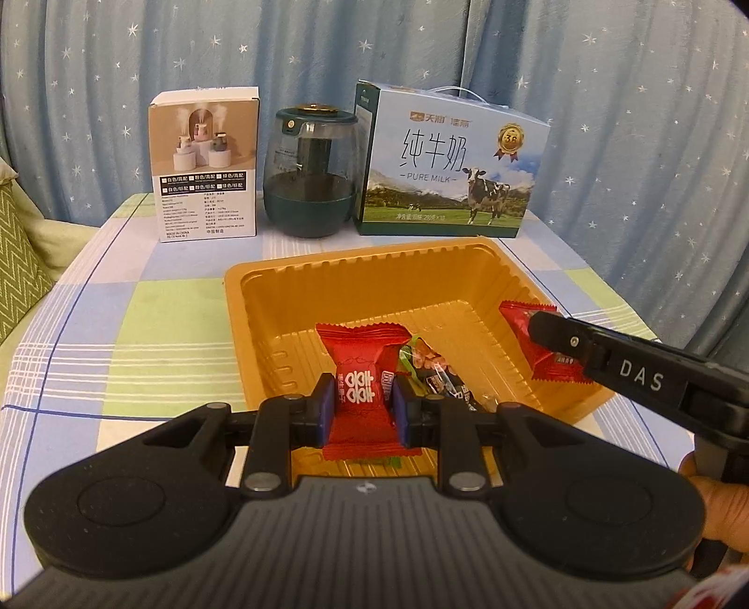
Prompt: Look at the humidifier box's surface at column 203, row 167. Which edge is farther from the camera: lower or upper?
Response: lower

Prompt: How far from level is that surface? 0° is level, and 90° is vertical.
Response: 87 deg

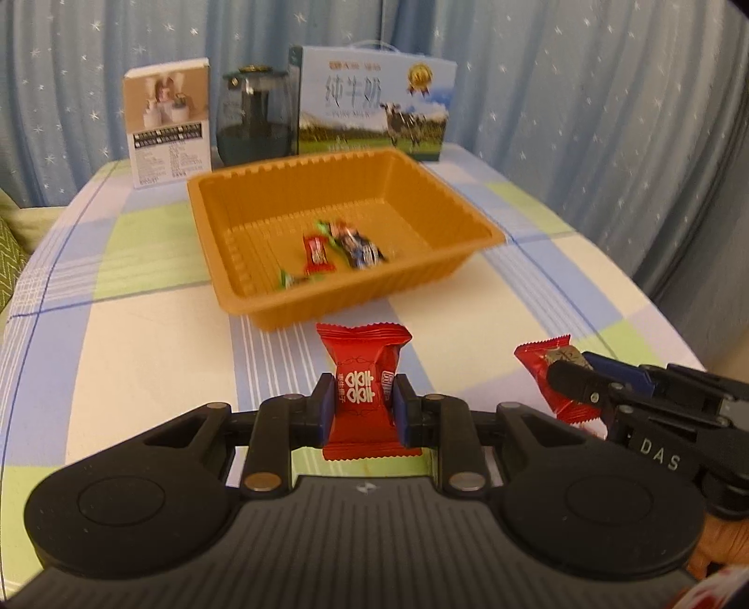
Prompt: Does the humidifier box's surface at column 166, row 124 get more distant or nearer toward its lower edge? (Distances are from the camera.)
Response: more distant

